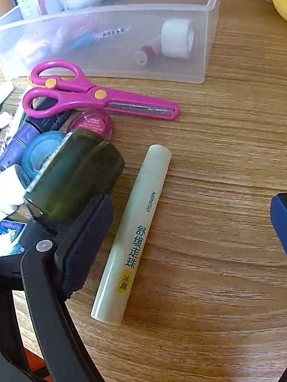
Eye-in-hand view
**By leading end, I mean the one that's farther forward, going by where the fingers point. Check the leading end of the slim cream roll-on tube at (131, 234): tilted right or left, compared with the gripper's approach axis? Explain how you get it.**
Ends: upper (161, 145); lower (104, 323)
Axis, lower to upper (right, down, forward): [0.30, -0.86, 0.42]
Fingers: [0.18, -0.47, 0.87]
Result: Right

